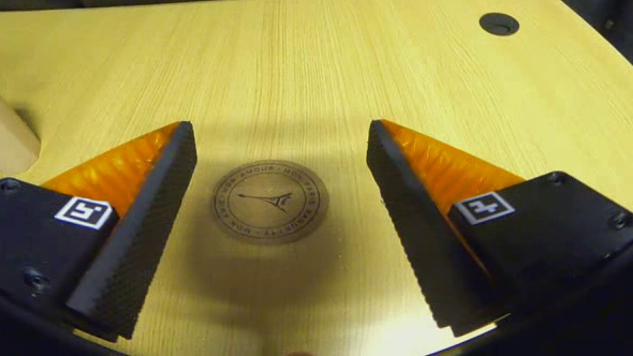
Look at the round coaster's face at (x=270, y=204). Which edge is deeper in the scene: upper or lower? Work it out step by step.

Normal (right, down, forward): x=-0.03, y=-0.40, z=-0.92
Result: upper

